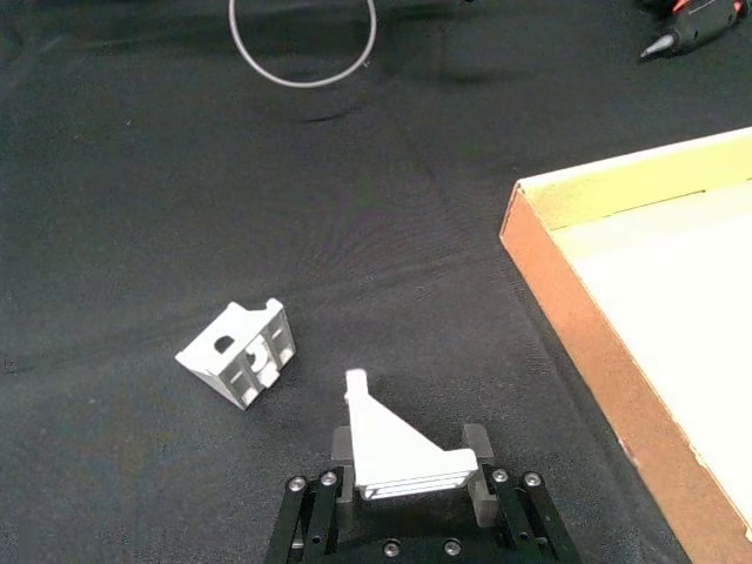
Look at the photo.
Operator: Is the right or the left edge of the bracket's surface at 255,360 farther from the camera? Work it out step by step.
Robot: Normal (right, down, forward): (0.81, 0.48, -0.33)
Result: right
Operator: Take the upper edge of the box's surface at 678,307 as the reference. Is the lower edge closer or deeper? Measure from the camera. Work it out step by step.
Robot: Normal (right, down, forward): (0.00, -0.56, -0.83)
Result: closer
